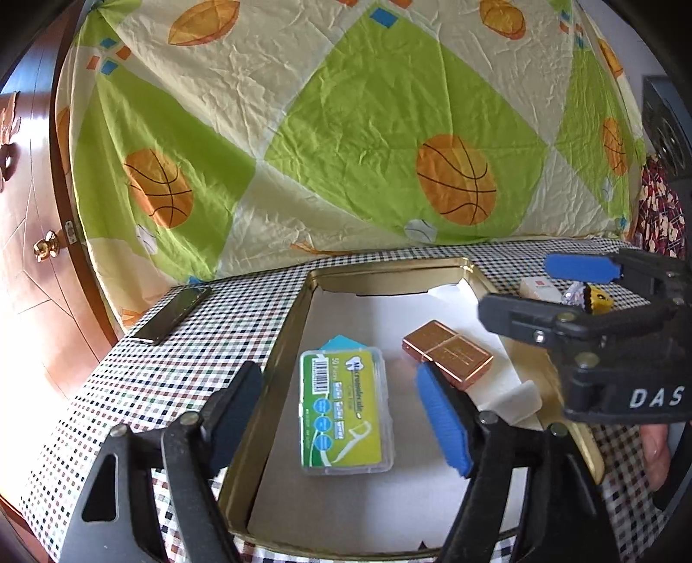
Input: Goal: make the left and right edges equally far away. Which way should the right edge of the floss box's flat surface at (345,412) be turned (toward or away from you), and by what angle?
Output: Turn it 3 degrees away from me.
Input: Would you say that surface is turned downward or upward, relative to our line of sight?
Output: Up.
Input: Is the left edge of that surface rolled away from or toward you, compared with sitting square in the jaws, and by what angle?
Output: 6 degrees away.
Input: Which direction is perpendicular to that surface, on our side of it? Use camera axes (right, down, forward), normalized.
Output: x=-0.06, y=-0.62, z=-0.78
